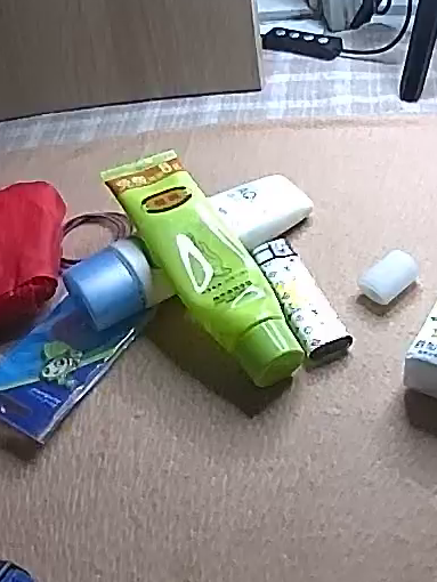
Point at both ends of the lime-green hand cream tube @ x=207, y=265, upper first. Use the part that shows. x=130, y=154 and x=286, y=377
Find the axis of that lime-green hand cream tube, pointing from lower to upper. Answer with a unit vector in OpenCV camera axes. [-0.48, -0.68, 0.56]
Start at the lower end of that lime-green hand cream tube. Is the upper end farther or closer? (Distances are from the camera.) Farther.
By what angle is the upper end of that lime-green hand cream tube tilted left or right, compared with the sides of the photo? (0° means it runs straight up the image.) Left by 35 degrees.
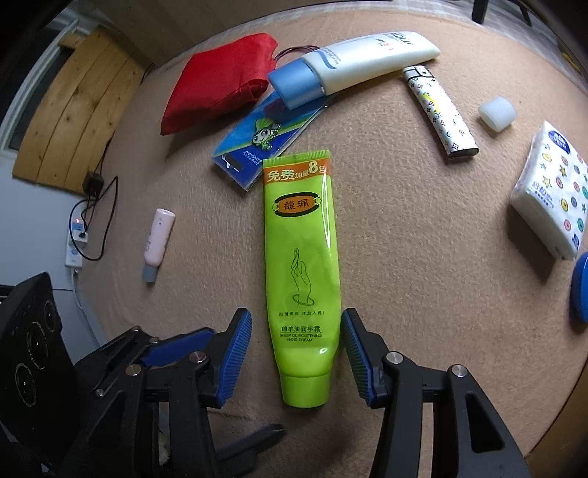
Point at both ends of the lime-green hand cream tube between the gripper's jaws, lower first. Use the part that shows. x=309, y=407 and x=291, y=151
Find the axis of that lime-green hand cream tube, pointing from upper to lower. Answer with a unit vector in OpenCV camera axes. [0.07, 0.96, -0.26]
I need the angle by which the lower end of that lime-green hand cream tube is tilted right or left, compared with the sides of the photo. Right by 4 degrees.
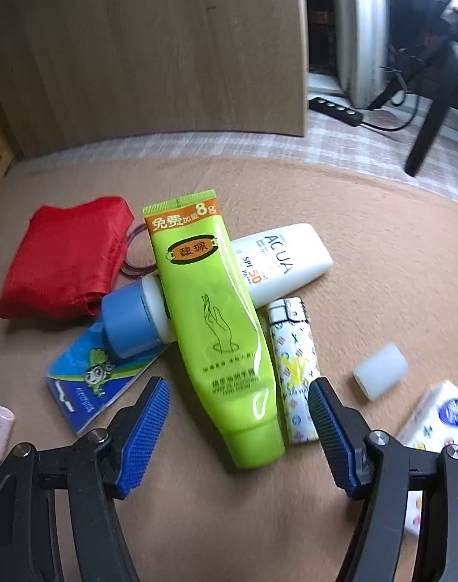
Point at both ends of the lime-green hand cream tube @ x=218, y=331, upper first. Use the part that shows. x=174, y=197 and x=265, y=464
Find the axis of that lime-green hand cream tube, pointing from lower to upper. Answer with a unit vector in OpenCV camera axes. [-0.32, -0.89, 0.33]
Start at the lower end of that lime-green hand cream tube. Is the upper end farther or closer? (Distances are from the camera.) Farther.
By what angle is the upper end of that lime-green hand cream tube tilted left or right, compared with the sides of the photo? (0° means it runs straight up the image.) Left by 19 degrees.
